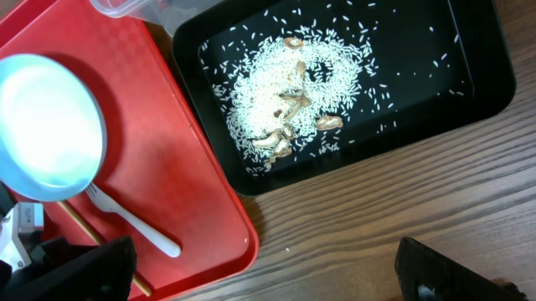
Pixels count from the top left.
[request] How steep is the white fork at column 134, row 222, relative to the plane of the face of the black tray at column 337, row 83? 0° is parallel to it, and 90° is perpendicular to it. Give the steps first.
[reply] Ends: left column 86, row 188; right column 179, row 254
Axis, right to left (right, down, forward): (-0.84, -0.55, 0.05)
Other normal: (-0.17, 0.20, -0.97)
Result: 1°
